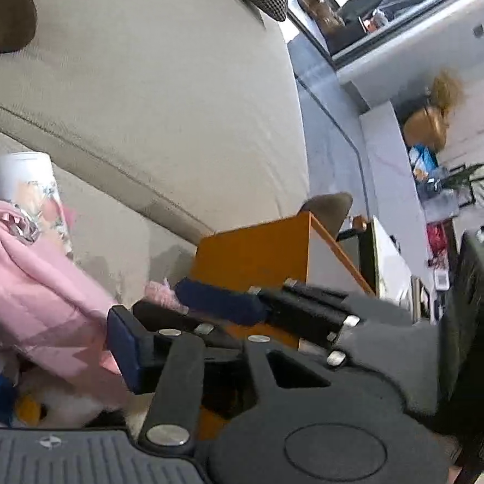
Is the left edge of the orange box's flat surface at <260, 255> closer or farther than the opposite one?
Farther.
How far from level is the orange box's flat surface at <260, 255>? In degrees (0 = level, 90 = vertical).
88°.
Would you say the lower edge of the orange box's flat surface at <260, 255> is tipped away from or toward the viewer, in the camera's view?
Toward.
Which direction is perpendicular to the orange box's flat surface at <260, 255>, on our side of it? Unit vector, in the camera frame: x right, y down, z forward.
(-0.54, -0.47, -0.69)
